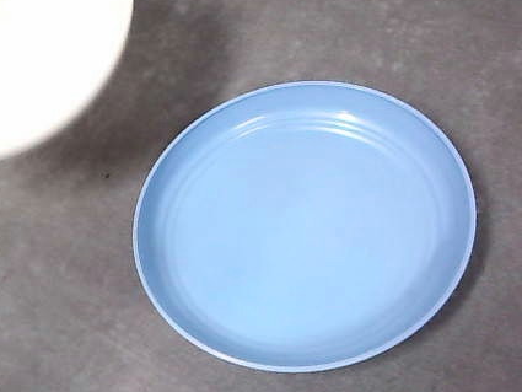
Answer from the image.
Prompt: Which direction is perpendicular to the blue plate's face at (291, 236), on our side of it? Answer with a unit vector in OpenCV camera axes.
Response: [-0.10, -0.49, -0.86]

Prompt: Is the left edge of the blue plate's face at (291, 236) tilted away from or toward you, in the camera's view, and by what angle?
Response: 3 degrees away.

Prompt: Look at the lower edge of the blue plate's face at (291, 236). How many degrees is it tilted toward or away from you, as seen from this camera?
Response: 26 degrees toward.

